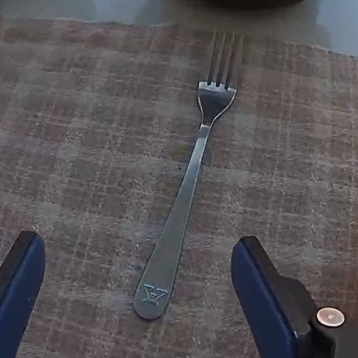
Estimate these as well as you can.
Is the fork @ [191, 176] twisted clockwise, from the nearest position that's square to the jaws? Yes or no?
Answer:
yes
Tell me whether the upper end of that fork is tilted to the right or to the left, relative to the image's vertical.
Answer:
right
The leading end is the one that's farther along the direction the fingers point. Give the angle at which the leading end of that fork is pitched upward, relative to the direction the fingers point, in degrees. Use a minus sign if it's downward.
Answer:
48
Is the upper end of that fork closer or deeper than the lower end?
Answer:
deeper
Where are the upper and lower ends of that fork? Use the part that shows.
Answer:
[233, 32] and [143, 318]
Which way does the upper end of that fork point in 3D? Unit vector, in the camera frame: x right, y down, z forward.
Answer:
(0.29, -0.88, 0.39)
